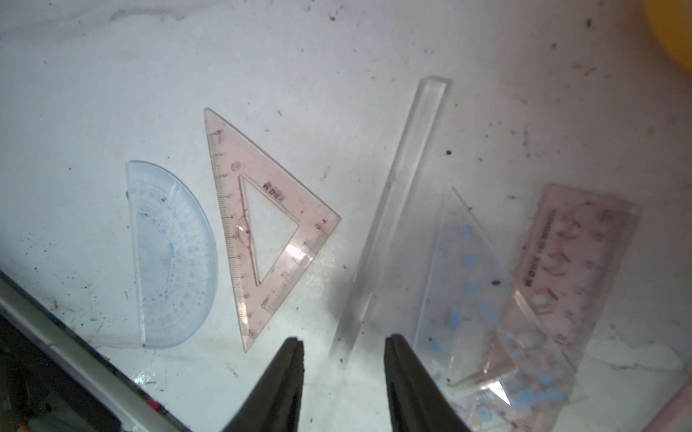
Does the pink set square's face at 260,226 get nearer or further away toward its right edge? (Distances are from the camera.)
nearer
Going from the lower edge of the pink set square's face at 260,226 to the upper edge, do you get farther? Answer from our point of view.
no
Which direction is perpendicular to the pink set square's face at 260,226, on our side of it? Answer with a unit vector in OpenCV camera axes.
(-0.22, 0.13, -0.97)
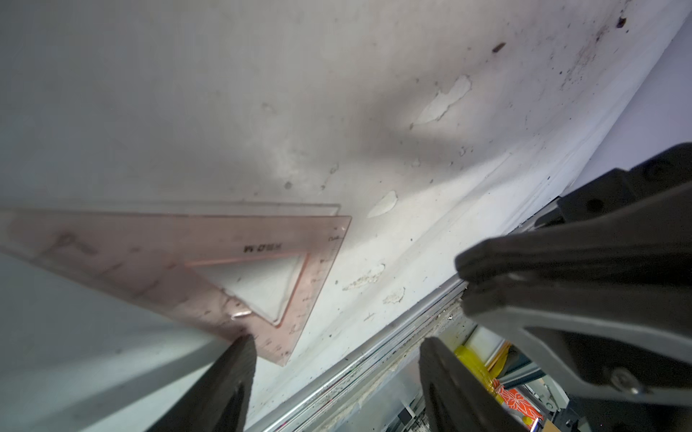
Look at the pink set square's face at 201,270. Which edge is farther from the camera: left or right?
the right edge
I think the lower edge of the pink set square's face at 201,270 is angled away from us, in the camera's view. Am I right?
yes
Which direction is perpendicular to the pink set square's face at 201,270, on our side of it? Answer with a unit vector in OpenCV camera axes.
(0.60, 0.52, -0.61)
